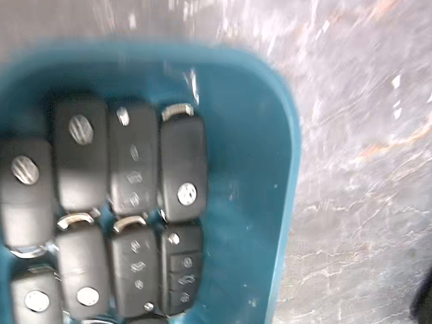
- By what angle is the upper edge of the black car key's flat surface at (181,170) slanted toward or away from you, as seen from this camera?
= Toward me by 7 deg.
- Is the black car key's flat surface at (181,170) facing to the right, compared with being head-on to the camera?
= Yes.
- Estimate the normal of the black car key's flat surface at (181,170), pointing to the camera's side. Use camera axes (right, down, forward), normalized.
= [0.58, 0.09, -0.81]
